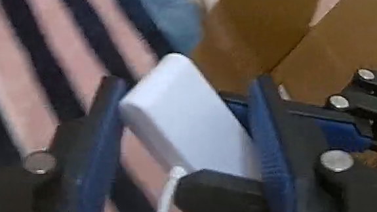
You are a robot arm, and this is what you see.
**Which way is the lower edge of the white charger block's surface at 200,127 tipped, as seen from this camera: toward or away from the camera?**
Toward.

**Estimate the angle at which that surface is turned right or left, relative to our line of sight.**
Right by 35 degrees.

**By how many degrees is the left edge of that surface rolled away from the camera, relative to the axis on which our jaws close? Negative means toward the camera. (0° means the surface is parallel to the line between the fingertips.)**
-31

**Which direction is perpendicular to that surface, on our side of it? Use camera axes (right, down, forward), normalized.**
(0.53, -0.28, -0.80)

